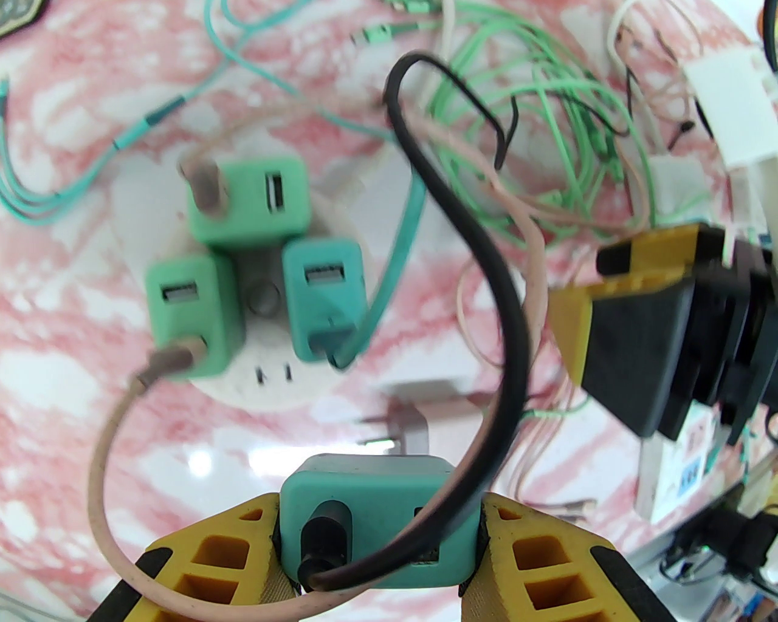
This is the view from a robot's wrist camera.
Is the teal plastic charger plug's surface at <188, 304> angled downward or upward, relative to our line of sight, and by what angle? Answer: Down by 4 deg
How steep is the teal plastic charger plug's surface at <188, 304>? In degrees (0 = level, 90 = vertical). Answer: 2 deg
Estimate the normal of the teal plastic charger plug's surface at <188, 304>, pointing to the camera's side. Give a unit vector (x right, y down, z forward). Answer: x=0.27, y=0.09, z=-0.96
